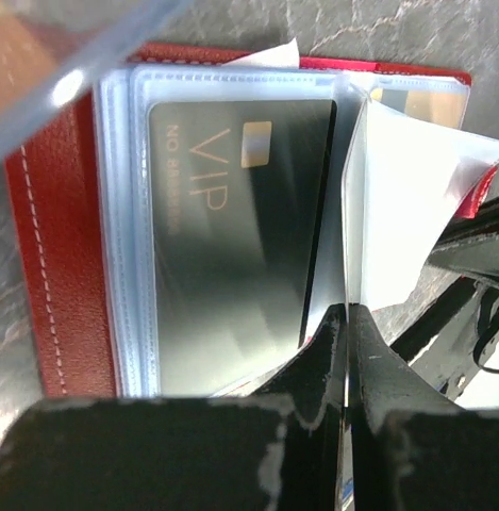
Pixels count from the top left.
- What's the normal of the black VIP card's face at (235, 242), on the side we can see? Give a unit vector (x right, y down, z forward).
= [0.59, 0.42, -0.69]
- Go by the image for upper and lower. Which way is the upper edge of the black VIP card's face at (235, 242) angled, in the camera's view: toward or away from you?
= Toward
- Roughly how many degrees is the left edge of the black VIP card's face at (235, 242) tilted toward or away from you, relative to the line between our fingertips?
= Toward by 46 deg
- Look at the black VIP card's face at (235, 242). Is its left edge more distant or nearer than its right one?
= Nearer
